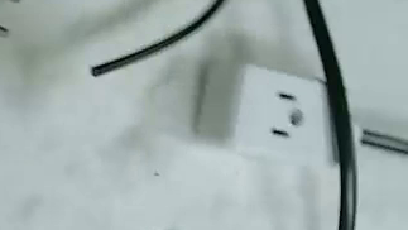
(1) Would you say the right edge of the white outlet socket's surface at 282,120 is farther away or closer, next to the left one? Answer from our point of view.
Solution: Farther away.
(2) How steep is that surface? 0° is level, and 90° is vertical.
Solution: 4°.
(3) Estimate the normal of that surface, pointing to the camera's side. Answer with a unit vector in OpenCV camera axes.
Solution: [0.58, -0.08, -0.81]
